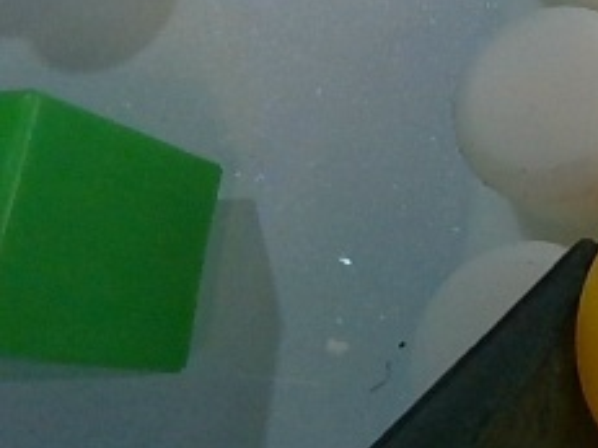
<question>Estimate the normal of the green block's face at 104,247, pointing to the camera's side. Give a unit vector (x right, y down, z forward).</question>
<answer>(0.90, 0.00, -0.44)</answer>
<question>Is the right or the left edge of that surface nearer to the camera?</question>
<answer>The left edge.</answer>
